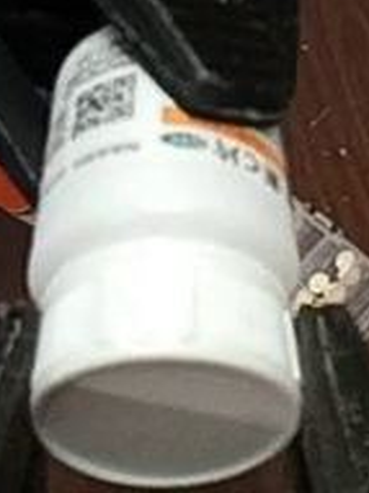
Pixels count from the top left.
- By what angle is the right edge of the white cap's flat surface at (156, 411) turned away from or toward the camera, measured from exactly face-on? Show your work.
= Normal (right, down, forward): x=0.05, y=0.68, z=-0.73
Result: Away from the camera by 3°.
